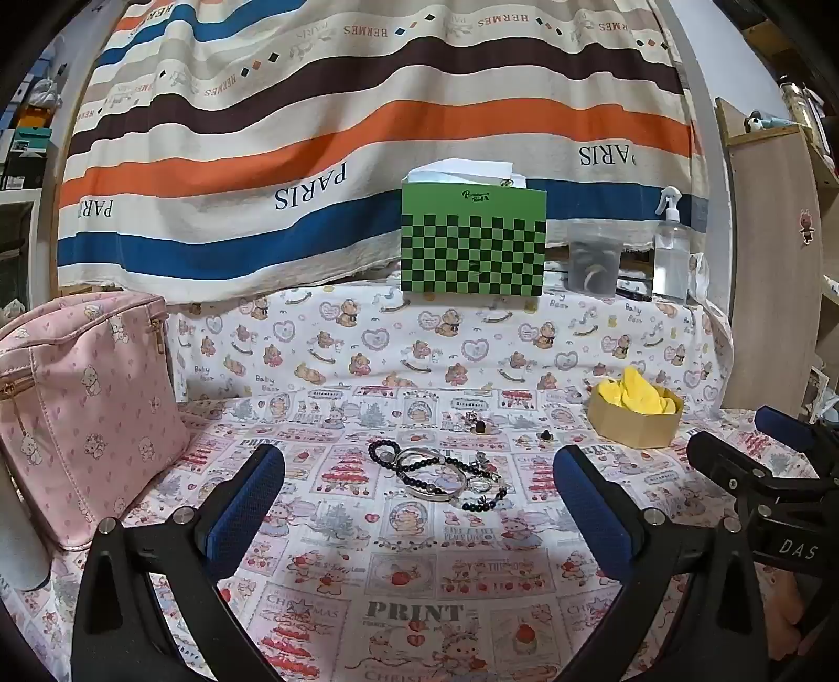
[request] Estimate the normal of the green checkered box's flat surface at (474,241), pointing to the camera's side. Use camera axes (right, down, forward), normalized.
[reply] x=-0.04, y=0.31, z=-0.95
